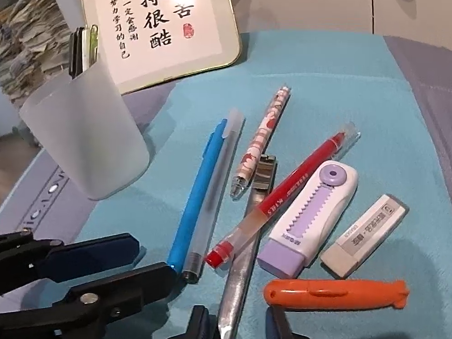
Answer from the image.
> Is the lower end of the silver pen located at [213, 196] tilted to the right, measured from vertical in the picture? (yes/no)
no
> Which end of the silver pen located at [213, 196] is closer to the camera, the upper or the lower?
lower
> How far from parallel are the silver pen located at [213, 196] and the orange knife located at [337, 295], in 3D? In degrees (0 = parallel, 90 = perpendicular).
87 degrees
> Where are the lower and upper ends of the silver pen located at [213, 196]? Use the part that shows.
[189, 283] and [239, 110]
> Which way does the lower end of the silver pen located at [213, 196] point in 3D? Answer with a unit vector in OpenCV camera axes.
x=-0.19, y=0.68, z=-0.70
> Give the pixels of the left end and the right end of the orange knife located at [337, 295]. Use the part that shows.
[264, 293] and [409, 295]
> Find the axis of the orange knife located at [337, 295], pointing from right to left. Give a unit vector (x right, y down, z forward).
x=-0.97, y=0.03, z=0.23
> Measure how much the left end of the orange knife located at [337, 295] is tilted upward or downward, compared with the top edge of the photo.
1 degree up
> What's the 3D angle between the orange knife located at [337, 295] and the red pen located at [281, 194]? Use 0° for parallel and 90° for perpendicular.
54 degrees
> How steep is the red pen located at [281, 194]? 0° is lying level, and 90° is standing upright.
3 degrees
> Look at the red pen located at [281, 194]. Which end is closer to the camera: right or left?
left
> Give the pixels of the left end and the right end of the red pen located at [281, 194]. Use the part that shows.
[209, 266] and [353, 124]
